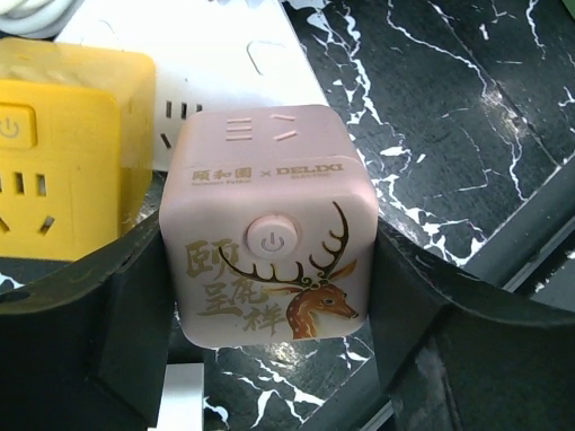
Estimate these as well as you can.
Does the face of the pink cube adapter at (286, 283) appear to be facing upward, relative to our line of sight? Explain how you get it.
Normal (right, down, forward): [0.10, 0.53, -0.84]
Result: Nope

